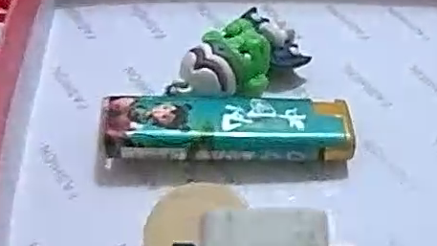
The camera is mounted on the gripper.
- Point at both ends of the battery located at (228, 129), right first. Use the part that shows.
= (355, 131) and (100, 127)
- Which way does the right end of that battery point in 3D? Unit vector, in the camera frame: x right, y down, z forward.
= (1.00, 0.02, 0.08)
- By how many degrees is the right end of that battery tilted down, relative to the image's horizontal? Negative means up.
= 1
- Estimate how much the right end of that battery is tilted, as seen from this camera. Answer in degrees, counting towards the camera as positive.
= -6
